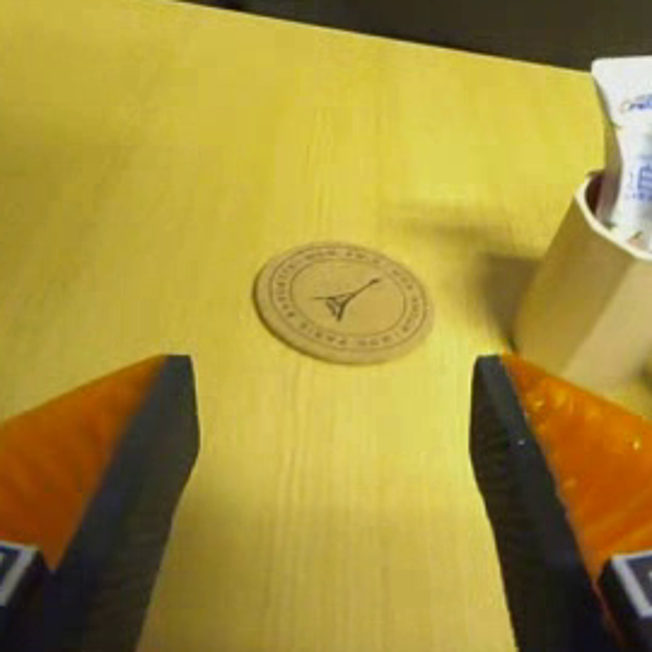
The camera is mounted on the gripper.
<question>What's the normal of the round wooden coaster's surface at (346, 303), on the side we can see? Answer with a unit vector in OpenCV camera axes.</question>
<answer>x=0.19, y=-0.62, z=-0.76</answer>
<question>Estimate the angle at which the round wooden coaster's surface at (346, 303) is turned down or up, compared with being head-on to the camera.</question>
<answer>41 deg up.</answer>
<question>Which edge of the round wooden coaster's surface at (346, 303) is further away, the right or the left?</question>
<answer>Right.</answer>
